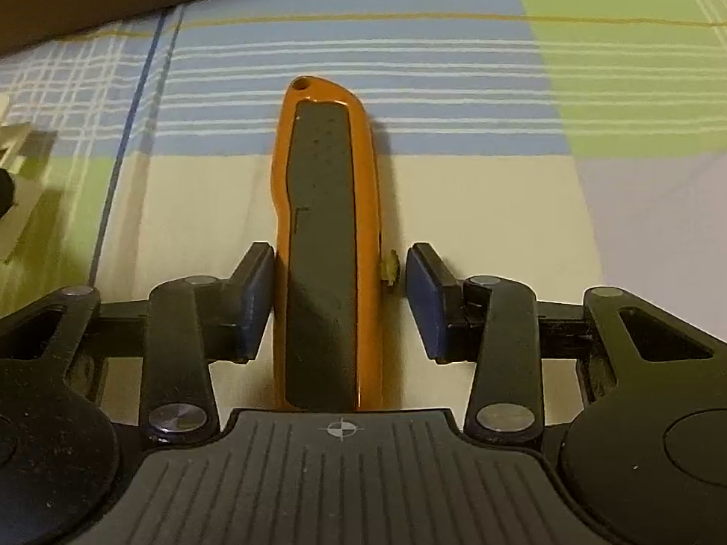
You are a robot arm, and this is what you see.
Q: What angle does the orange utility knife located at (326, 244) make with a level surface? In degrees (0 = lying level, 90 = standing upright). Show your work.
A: Ends: lower (327, 411); upper (327, 76)
Axis, upper to lower (right, down, forward): [0.03, 0.91, -0.40]
Up: [-0.05, -0.39, -0.92]
Result: 1 degree.
